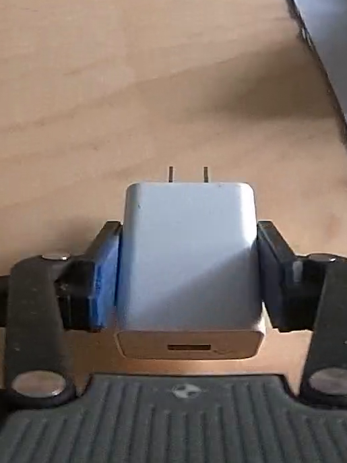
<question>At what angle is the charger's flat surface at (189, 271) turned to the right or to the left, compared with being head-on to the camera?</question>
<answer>0 deg.</answer>
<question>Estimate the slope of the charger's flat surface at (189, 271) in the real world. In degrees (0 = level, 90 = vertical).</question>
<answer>6 deg.</answer>
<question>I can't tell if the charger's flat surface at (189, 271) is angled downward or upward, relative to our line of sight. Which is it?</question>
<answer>Up.</answer>
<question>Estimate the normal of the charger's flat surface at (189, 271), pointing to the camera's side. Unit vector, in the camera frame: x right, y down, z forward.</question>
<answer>(-0.02, -0.48, -0.88)</answer>
